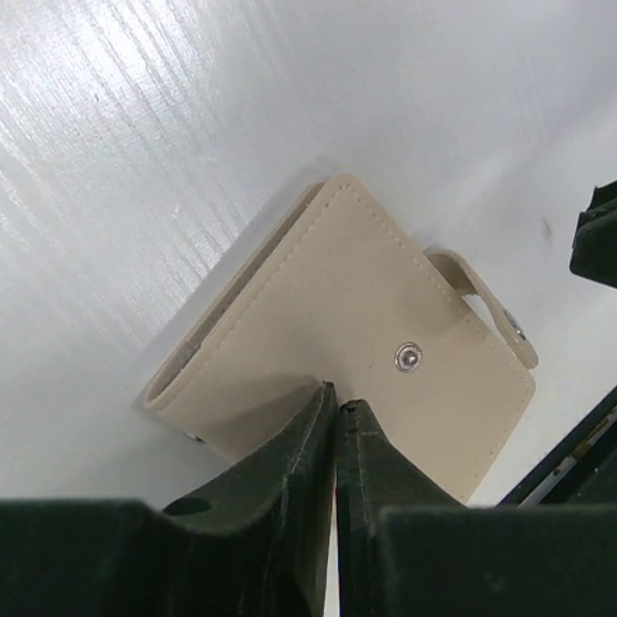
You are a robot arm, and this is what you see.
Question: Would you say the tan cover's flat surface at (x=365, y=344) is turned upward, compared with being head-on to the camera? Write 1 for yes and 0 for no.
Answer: 0

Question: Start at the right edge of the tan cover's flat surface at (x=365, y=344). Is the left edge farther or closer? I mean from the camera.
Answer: closer

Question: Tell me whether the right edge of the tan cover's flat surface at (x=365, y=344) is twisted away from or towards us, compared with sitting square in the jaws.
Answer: away from us

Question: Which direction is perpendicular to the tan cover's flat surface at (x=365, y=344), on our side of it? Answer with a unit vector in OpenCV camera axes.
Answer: [0.41, 0.15, -0.90]

